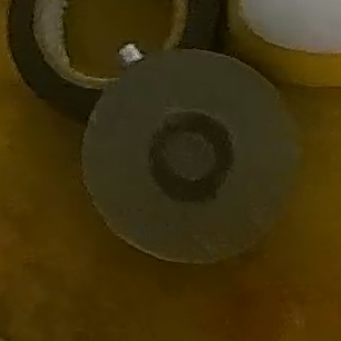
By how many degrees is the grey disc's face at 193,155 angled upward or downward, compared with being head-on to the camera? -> Down by 1 degree.
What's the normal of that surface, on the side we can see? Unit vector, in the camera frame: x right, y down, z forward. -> x=-0.01, y=0.03, z=-1.00
